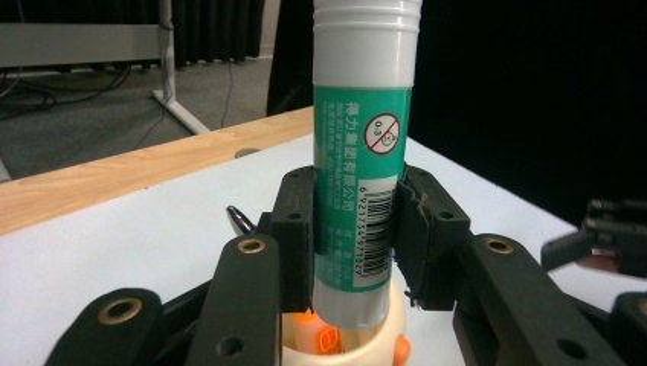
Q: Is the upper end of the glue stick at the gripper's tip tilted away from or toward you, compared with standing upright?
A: away
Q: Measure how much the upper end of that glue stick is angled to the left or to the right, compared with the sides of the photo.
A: right by 4°
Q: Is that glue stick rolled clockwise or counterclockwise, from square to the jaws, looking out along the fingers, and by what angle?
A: CW by 2°
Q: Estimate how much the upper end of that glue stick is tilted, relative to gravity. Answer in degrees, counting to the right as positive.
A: -14
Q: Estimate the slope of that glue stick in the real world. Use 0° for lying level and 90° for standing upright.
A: 69°
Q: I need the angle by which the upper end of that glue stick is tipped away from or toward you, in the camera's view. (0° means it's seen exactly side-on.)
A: toward by 18°
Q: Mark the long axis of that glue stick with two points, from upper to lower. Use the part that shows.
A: (371, 0) and (346, 328)
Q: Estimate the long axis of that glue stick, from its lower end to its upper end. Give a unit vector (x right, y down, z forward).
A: (0.04, -0.96, -0.29)
